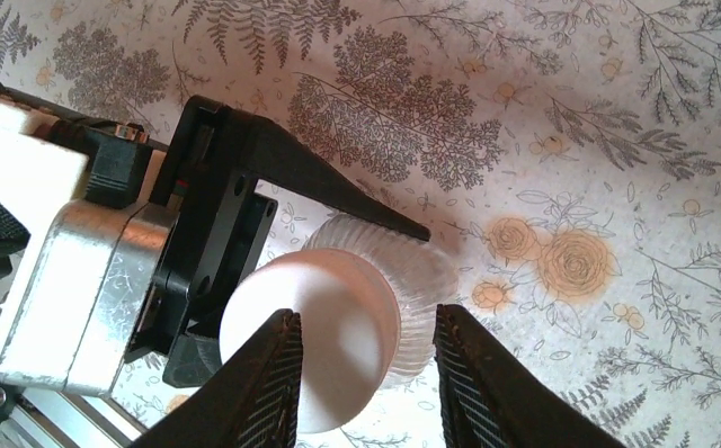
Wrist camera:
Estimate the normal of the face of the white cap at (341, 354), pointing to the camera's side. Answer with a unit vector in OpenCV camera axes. [-0.15, 0.07, -0.99]
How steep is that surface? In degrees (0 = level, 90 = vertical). 6 degrees
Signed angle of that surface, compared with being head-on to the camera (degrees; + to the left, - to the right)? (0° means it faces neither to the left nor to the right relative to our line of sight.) 12
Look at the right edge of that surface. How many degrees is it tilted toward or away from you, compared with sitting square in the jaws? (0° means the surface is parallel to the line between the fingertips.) 8 degrees toward
